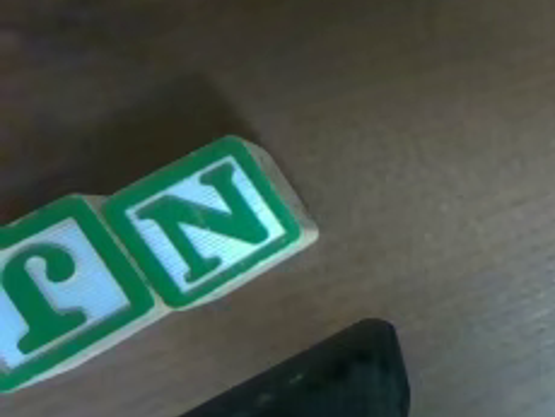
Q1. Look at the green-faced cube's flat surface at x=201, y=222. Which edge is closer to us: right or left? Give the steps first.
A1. Normal (right, down, forward): x=-0.17, y=-0.03, z=-0.98
Result: right

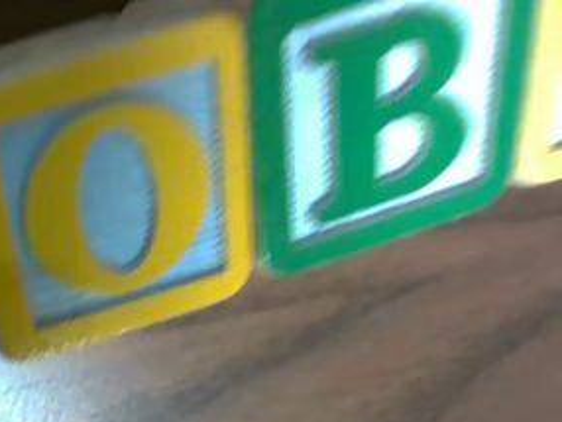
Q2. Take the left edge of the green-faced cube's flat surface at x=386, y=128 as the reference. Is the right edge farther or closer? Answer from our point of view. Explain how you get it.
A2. Normal (right, down, forward): x=0.57, y=0.25, z=-0.78
Result: farther

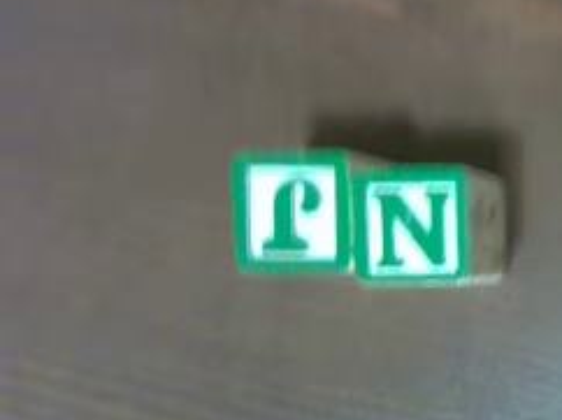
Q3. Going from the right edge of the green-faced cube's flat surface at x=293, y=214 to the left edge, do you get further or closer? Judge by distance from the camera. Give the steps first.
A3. Normal (right, down, forward): x=-0.53, y=-0.07, z=-0.85
Result: further

